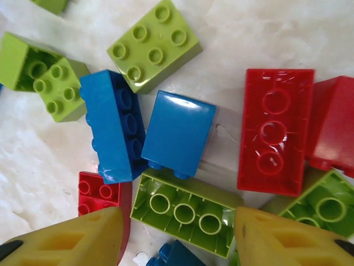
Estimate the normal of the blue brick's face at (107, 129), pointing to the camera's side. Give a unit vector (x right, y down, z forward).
(-0.22, 0.11, -0.97)
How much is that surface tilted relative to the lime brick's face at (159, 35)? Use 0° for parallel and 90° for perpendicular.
1 degree
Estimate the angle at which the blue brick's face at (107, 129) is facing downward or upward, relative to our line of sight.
6 degrees down
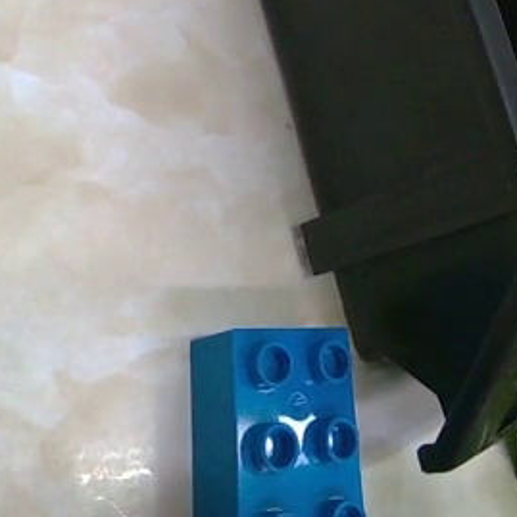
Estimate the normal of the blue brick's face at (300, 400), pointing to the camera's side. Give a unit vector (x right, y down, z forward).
(0.52, -0.17, -0.84)
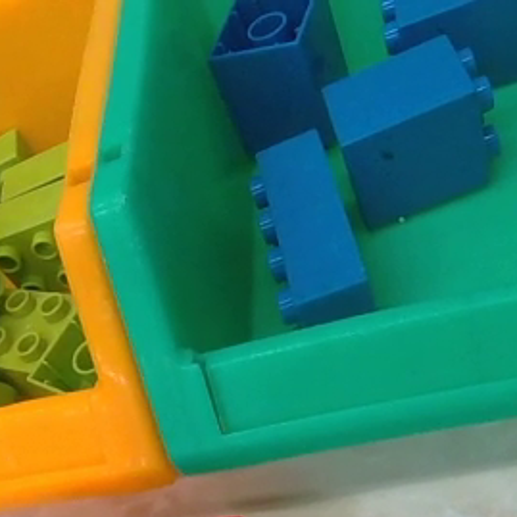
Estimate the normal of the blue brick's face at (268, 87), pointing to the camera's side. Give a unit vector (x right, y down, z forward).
(-0.19, 0.67, -0.72)
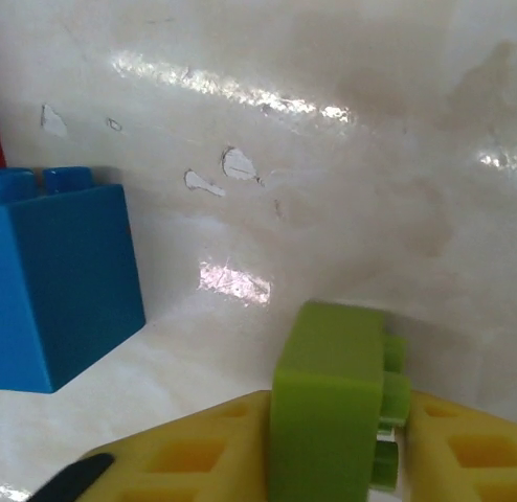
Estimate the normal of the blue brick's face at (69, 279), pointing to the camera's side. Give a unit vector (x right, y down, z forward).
(0.93, 0.02, -0.37)
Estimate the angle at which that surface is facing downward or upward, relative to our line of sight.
4 degrees down
